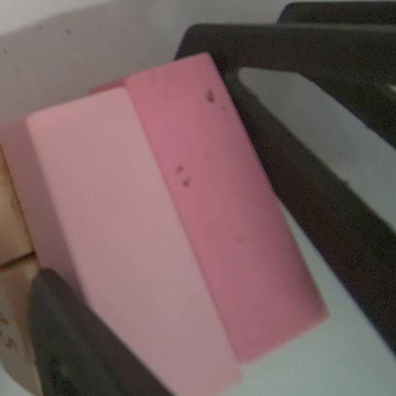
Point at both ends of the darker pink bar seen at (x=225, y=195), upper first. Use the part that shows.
(x=167, y=63) and (x=295, y=361)
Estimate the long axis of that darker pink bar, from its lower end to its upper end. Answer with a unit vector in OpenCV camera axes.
x=-0.29, y=-0.94, z=-0.20
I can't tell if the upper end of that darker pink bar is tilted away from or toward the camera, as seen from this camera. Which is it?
Toward
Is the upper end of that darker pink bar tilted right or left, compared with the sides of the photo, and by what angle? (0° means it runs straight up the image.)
Left by 23°
